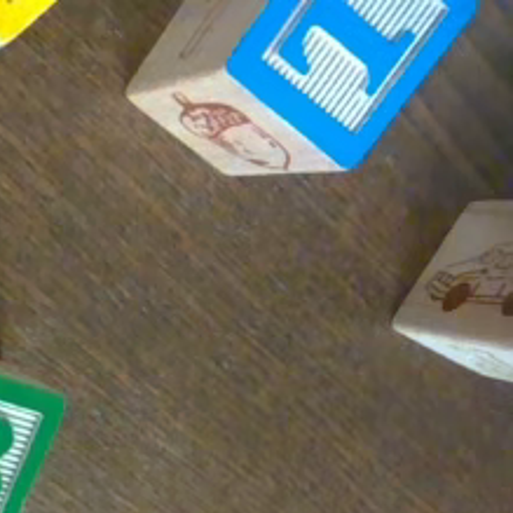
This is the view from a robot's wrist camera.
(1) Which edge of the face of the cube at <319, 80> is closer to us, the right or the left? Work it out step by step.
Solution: Normal (right, down, forward): (0.59, 0.09, -0.80)
Result: left
